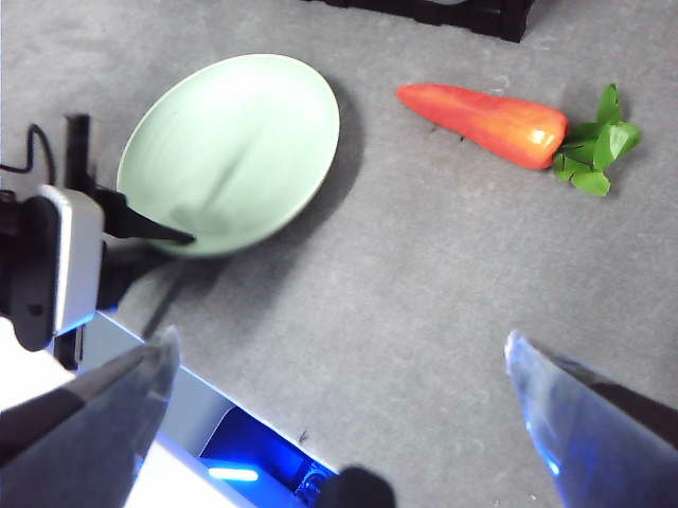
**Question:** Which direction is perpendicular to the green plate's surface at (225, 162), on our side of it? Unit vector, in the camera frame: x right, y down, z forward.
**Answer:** x=-0.29, y=-0.34, z=-0.89

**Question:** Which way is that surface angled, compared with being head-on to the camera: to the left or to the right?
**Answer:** to the left

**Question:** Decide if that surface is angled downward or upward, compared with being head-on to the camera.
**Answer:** upward

